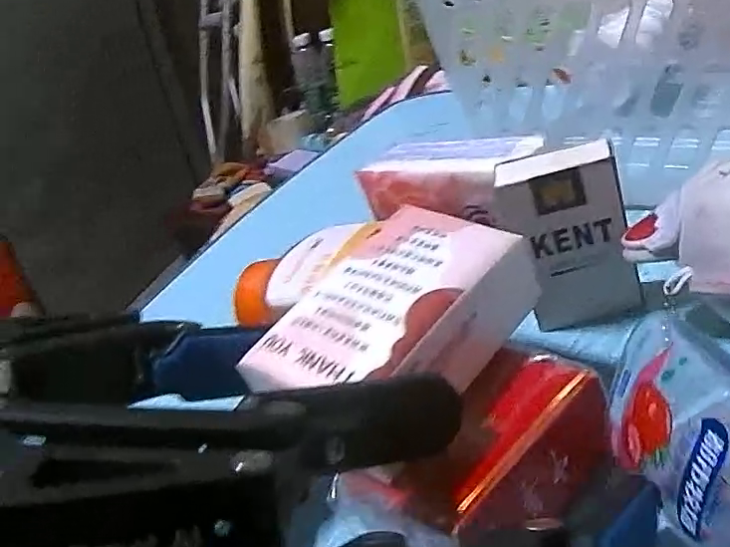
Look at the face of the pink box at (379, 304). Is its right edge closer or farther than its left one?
Closer
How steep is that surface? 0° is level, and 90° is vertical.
4°
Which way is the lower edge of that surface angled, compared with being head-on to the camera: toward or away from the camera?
Toward
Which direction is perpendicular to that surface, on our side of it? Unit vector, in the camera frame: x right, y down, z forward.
[-0.35, -0.79, -0.50]
